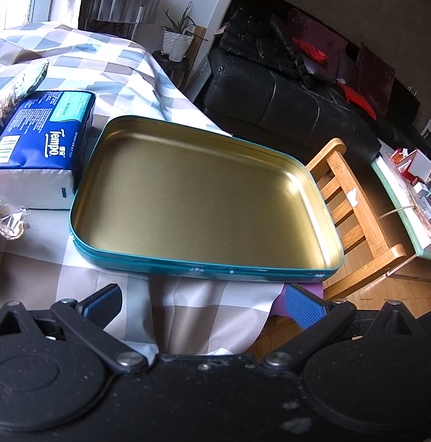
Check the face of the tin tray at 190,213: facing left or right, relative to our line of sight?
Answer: Right
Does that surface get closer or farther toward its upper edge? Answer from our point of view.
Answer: Farther
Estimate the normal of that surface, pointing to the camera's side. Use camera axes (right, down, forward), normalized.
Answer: (0.37, -0.56, -0.74)
